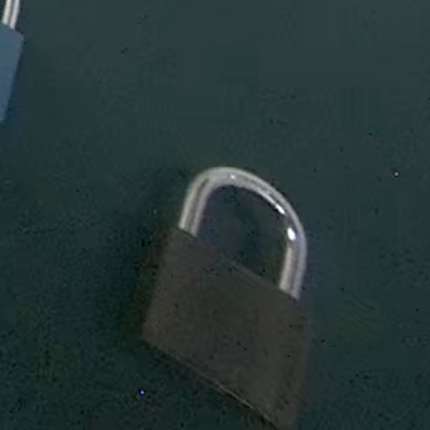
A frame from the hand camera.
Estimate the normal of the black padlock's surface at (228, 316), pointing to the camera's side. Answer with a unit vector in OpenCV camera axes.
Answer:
[0.51, -0.05, -0.86]
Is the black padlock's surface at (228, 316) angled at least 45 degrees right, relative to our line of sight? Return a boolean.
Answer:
False
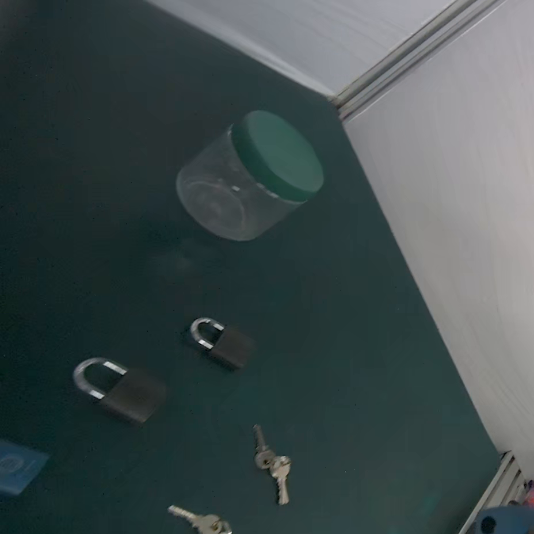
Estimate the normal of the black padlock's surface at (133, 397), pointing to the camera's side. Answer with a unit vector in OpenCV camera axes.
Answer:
[0.57, -0.43, -0.70]
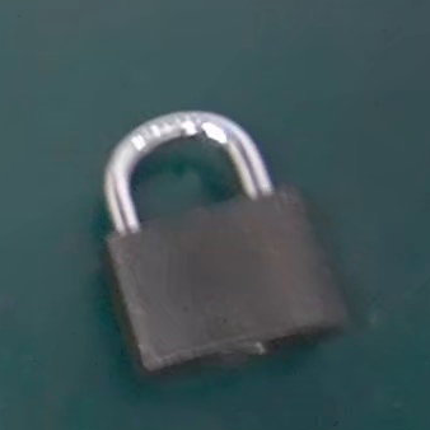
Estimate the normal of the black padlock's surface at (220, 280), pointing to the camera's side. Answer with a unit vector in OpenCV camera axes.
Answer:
[0.15, -0.45, -0.88]
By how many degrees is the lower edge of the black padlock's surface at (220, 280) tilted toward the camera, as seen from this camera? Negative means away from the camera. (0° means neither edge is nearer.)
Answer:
24
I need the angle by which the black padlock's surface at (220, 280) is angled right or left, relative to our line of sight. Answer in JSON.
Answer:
{"direction": "right", "degrees": 11}
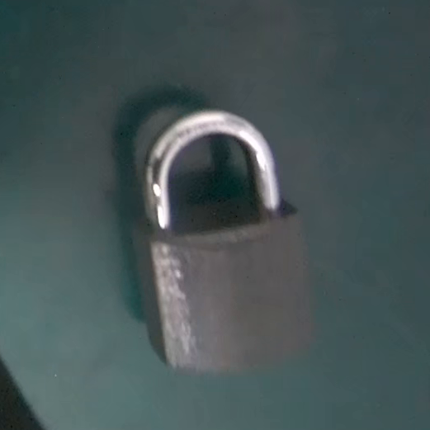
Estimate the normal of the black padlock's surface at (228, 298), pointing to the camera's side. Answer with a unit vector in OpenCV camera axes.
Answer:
[0.46, 0.43, -0.78]
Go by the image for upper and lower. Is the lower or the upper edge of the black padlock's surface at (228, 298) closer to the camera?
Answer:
Upper
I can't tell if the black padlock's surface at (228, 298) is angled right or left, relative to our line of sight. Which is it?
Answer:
Right
